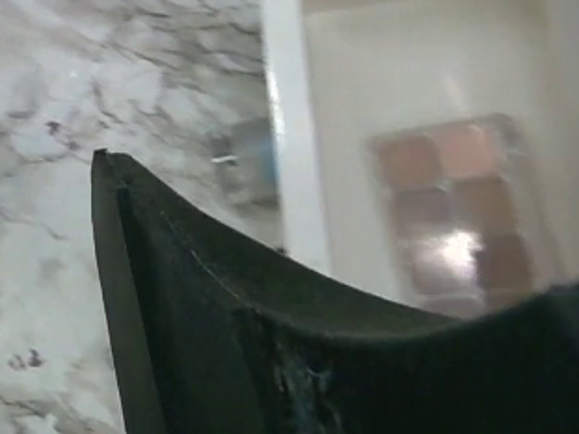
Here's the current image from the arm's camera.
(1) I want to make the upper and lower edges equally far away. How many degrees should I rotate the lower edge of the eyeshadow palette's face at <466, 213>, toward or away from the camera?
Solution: Turn it away from the camera by 5°
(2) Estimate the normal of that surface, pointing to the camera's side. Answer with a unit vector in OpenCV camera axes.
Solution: (-0.07, -0.07, -1.00)
